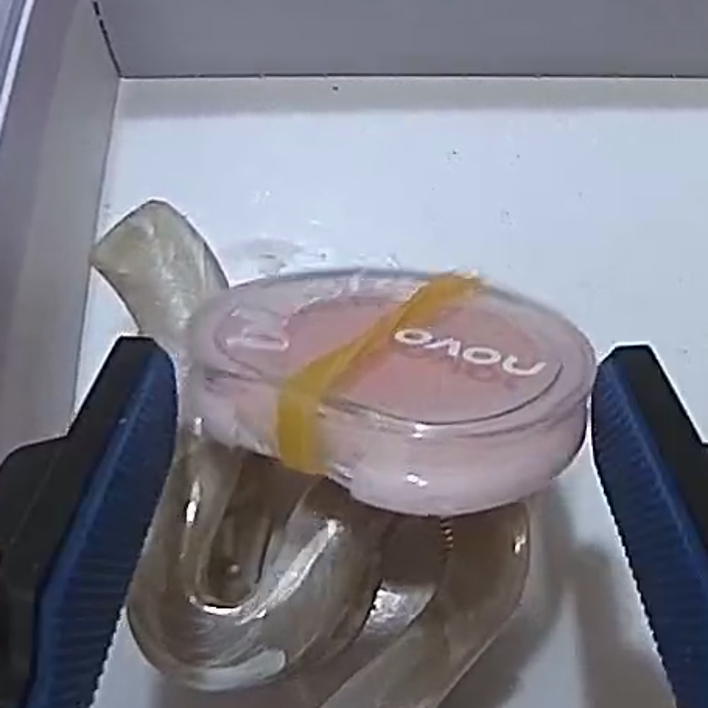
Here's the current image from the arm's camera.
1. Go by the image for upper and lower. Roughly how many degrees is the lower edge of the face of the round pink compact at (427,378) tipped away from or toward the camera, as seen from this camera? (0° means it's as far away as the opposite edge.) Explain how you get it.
Normal (right, down, forward): (0.17, -0.66, -0.73)
Result: 41° toward the camera.
